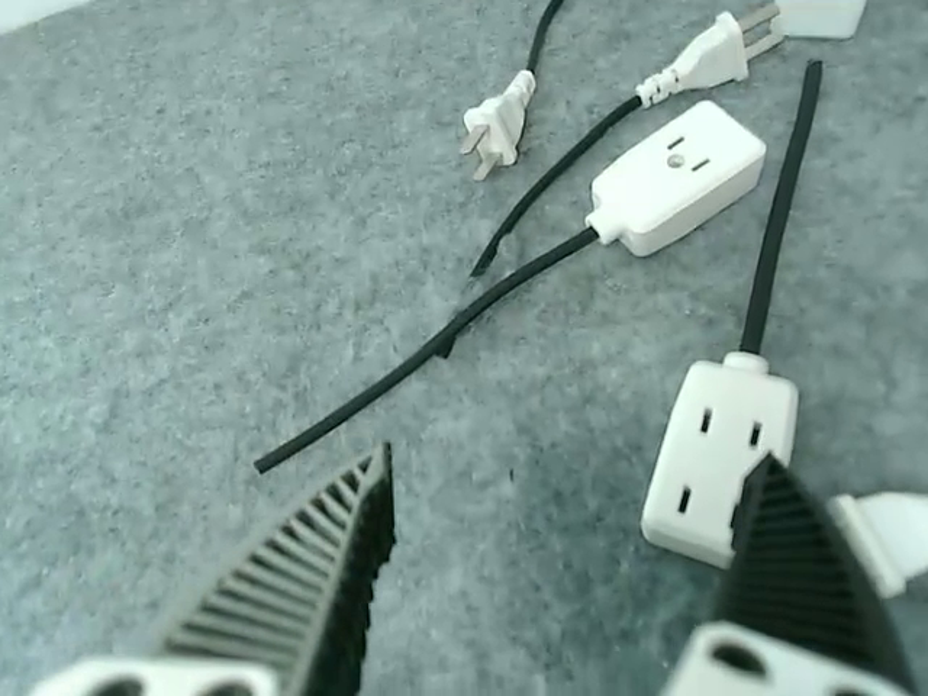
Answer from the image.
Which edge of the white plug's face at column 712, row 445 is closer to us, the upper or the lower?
Lower
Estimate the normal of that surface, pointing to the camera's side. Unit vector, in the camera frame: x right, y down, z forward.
x=-0.24, y=-0.47, z=-0.85
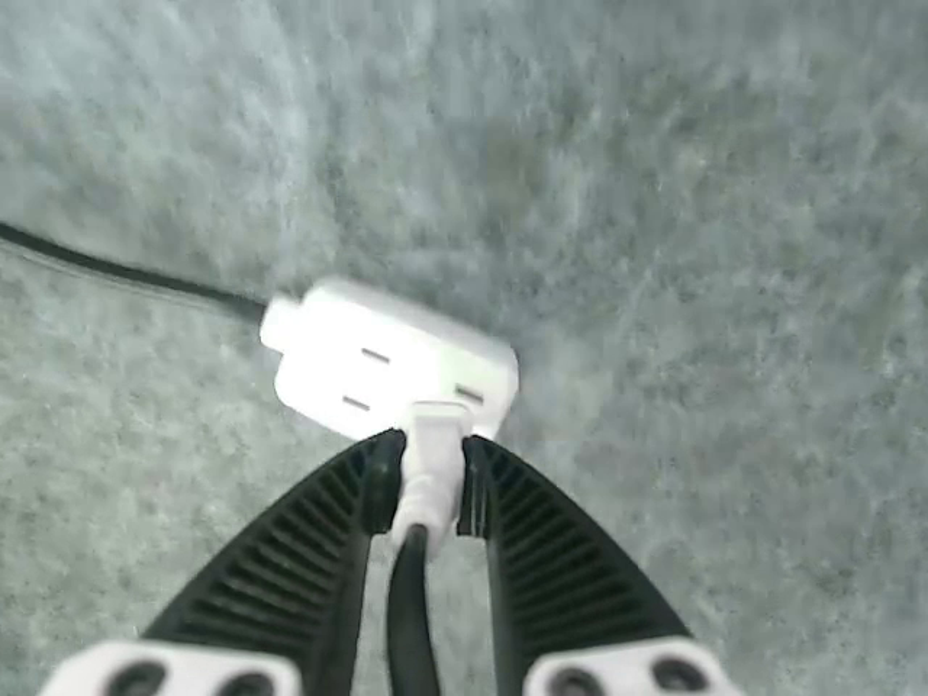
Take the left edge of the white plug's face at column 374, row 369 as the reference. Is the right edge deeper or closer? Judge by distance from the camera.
Closer
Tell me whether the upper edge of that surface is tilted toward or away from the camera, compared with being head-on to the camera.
Toward
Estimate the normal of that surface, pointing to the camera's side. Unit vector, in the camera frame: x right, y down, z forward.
x=-0.10, y=0.27, z=-0.96
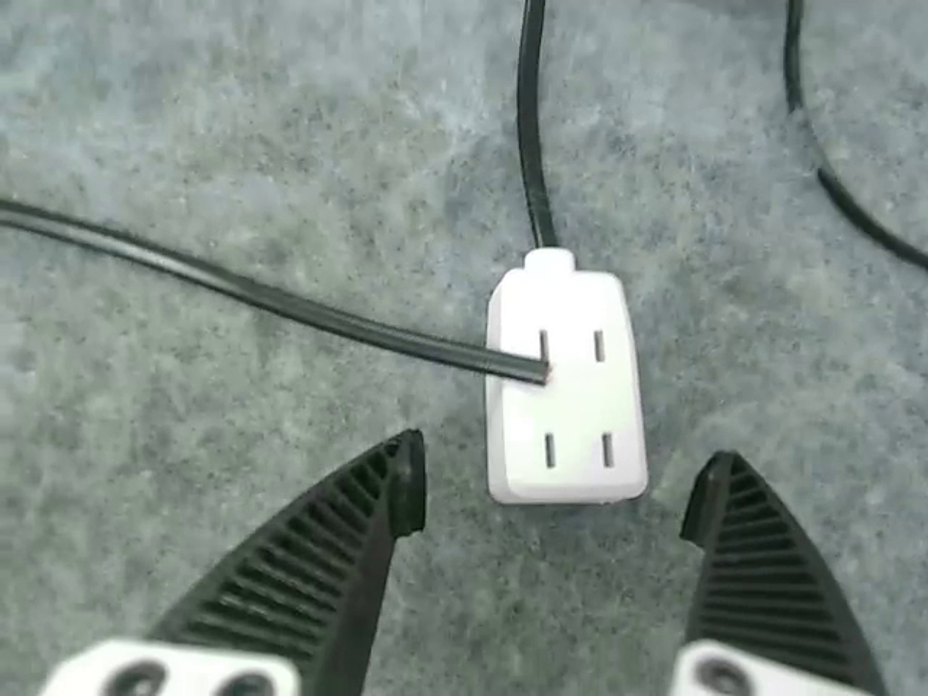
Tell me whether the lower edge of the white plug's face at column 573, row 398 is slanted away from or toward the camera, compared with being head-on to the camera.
Toward
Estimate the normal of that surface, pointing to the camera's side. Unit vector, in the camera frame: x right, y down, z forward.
x=0.06, y=-0.24, z=-0.97
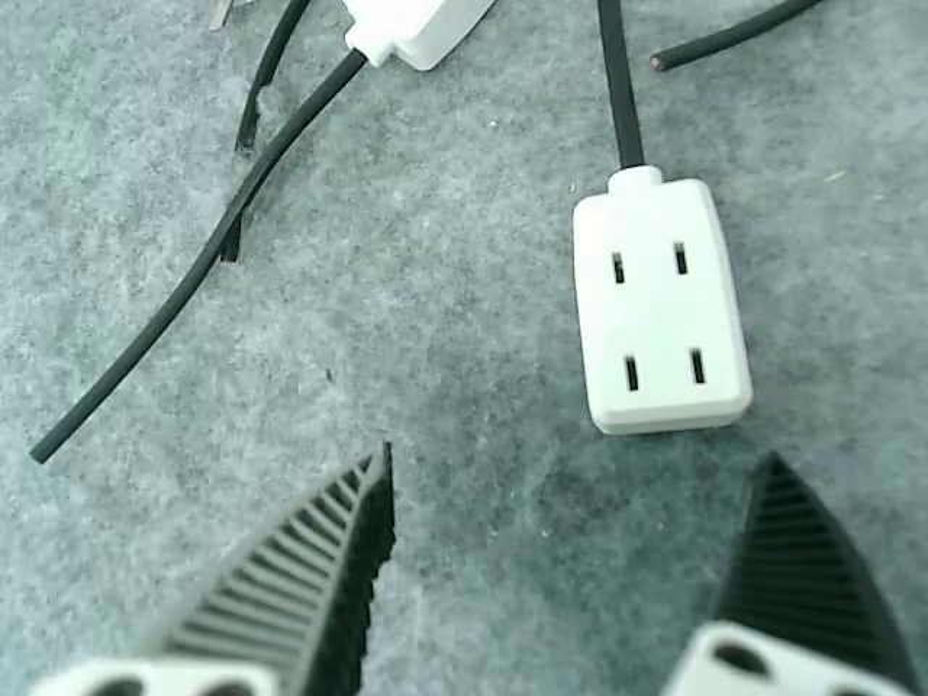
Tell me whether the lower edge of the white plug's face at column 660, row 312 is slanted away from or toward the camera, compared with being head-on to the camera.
Toward
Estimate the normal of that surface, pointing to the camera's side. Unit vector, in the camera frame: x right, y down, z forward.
x=-0.24, y=-0.24, z=-0.94
